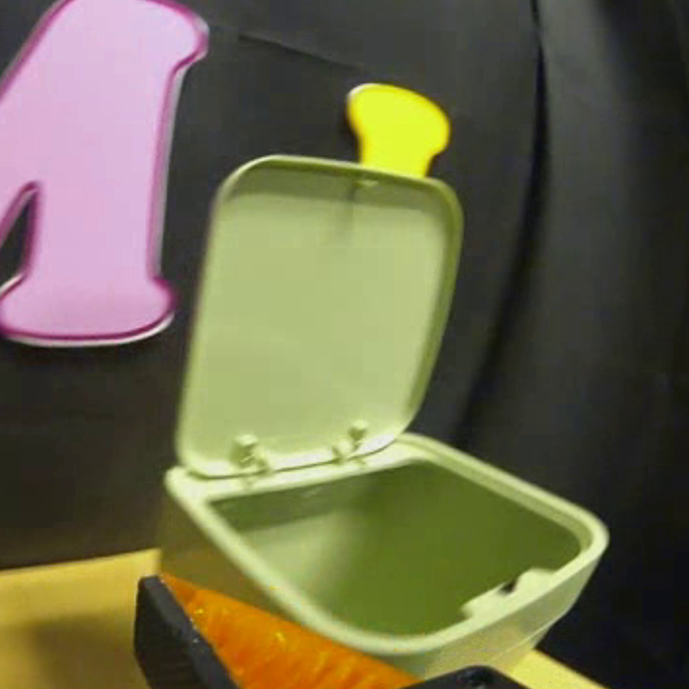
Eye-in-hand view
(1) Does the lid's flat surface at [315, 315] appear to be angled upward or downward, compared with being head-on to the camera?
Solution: Downward.
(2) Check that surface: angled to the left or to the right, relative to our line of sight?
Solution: To the right.
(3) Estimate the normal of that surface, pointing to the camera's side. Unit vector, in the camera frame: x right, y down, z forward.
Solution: (0.67, 0.32, -0.67)
